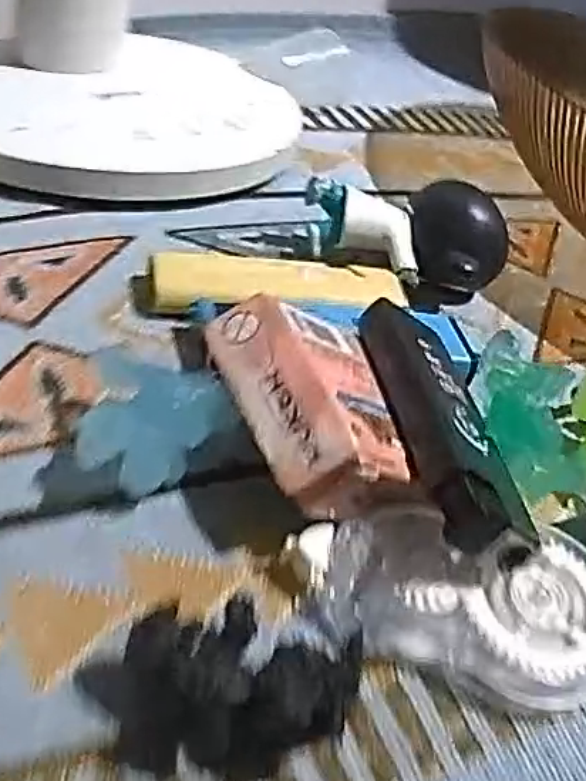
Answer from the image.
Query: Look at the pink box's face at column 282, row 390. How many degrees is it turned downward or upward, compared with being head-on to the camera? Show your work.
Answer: Normal (right, down, forward): [-0.31, -0.54, -0.78]
Result: 35 degrees up
